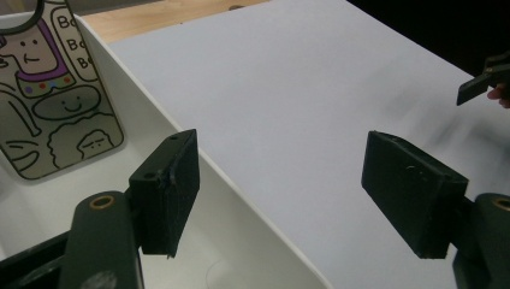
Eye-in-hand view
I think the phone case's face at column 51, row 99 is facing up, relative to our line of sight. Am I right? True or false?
false

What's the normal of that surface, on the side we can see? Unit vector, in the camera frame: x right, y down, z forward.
[0.63, 0.29, -0.72]

